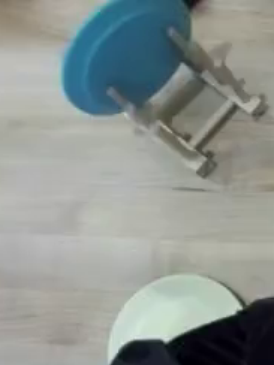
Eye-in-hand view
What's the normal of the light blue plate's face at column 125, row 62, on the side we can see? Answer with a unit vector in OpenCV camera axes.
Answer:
x=0.64, y=0.63, z=-0.44
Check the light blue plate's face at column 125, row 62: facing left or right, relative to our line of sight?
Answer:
right
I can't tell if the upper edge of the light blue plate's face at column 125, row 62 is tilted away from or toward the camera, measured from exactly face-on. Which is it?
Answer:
toward the camera
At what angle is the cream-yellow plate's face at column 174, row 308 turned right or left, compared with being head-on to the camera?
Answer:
left by 28°
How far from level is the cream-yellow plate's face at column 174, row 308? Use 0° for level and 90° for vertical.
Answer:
2°
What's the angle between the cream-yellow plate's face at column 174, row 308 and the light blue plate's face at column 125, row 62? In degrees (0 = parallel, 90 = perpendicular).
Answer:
82°
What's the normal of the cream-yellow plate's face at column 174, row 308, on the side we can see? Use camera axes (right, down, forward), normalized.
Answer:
x=-0.50, y=-0.27, z=-0.82
